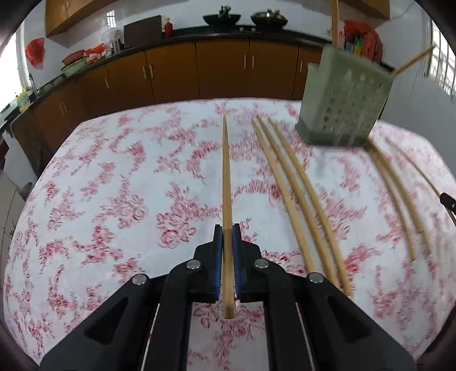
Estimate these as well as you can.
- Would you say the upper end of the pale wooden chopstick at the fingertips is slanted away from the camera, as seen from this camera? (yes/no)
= yes
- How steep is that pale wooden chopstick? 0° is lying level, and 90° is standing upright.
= 4 degrees
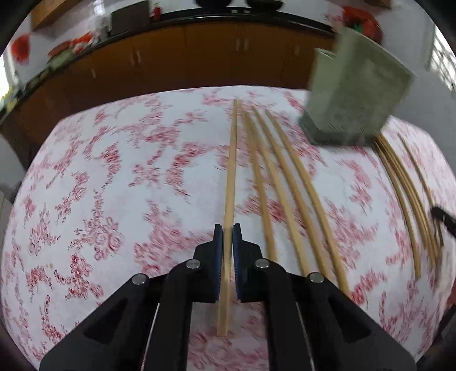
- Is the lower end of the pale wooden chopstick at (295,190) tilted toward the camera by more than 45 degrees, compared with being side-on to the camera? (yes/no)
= no
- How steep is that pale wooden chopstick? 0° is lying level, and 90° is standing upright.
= 0 degrees
